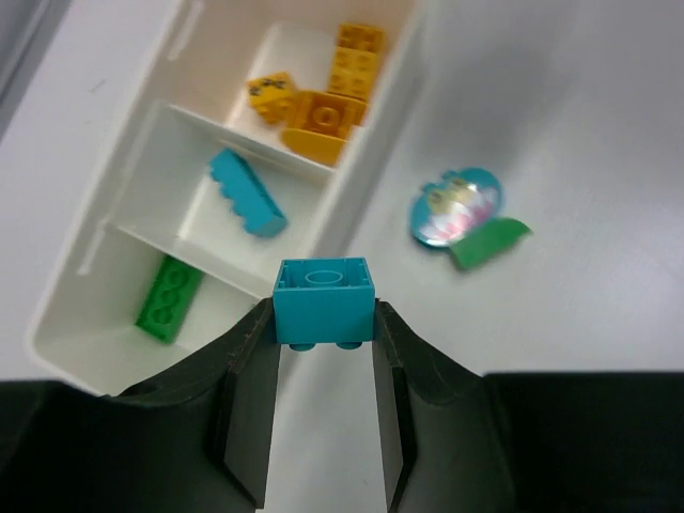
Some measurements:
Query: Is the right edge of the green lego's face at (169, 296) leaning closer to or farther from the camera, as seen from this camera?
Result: closer to the camera
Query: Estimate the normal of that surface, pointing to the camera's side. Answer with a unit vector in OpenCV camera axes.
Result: (-0.18, -0.04, -0.98)
